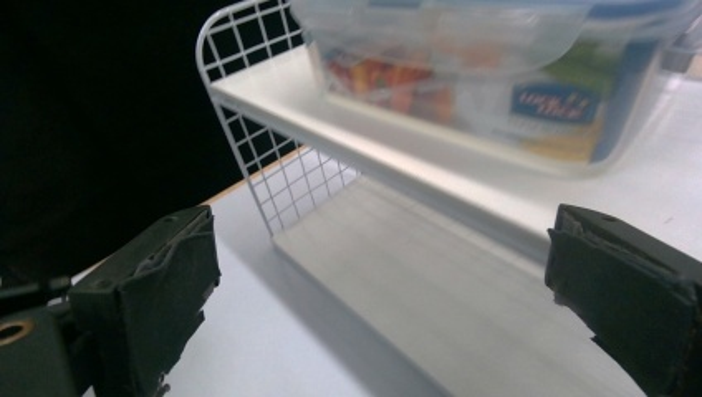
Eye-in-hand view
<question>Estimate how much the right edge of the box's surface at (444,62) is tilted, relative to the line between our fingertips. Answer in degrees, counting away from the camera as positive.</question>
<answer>-44</answer>
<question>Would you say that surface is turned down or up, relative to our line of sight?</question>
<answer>down</answer>
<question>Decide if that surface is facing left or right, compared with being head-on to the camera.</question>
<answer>left</answer>
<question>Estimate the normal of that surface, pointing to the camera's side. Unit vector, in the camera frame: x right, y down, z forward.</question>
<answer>x=-0.70, y=0.61, z=-0.37</answer>
